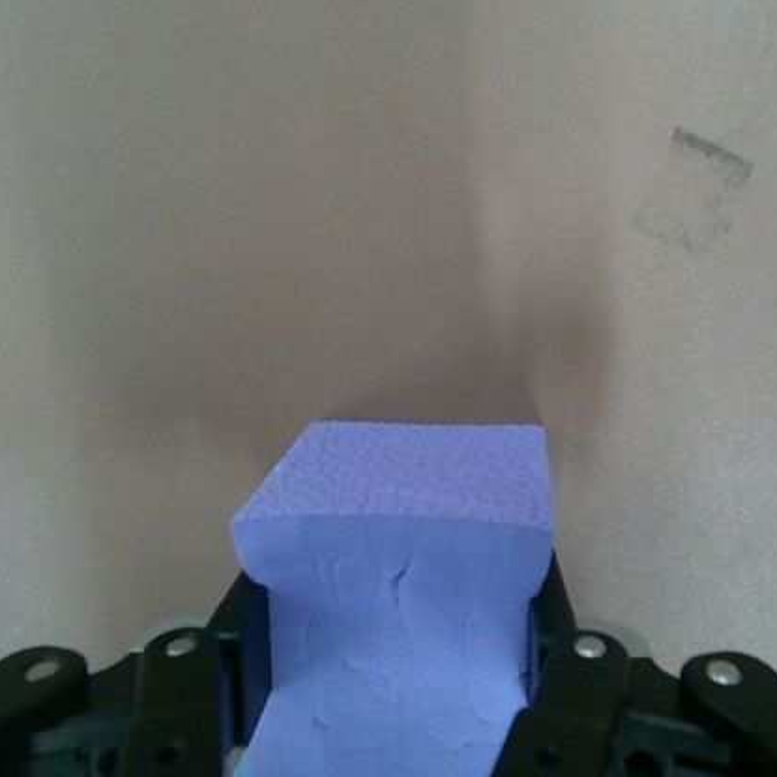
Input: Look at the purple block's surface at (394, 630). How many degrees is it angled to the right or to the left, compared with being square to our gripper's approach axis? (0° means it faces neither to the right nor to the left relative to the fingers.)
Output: left by 5 degrees
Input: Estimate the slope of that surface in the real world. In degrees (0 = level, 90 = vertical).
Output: 3 degrees
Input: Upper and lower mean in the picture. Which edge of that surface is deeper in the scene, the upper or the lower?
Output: lower
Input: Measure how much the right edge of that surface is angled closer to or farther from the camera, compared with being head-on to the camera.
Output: closer by 11 degrees
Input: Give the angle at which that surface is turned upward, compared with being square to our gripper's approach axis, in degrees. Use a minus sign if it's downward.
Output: -5
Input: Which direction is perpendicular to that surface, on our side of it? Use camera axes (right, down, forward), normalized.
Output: (-0.17, 0.24, -0.96)
